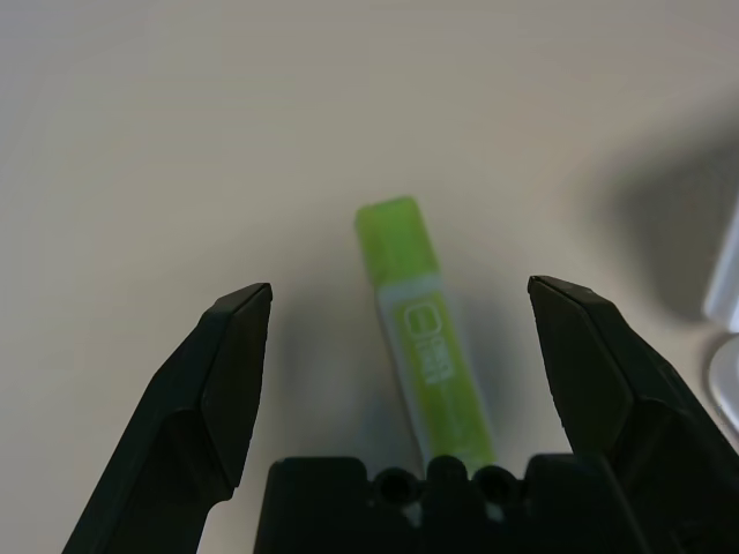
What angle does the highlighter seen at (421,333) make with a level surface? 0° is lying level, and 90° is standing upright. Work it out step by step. Ends: upper (380,201); lower (465,476)
Axis, lower to upper (right, down, forward): (-0.25, -0.89, 0.37)
Up: (-0.07, -0.36, -0.93)
Result: 1°
